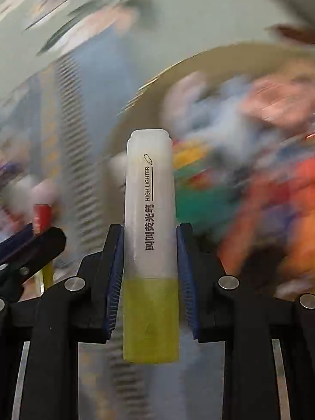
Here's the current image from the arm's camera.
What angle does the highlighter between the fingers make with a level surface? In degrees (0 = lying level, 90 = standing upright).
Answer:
10°
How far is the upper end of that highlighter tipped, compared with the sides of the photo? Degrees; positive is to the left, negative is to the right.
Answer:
2
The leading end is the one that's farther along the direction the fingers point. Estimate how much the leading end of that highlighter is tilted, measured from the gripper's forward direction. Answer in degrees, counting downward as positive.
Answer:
-41
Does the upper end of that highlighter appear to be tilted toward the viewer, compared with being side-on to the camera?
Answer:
No
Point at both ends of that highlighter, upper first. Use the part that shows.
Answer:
<145, 129> and <153, 364>
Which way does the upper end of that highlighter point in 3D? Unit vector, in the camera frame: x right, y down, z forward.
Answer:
x=-0.05, y=-0.91, z=0.41
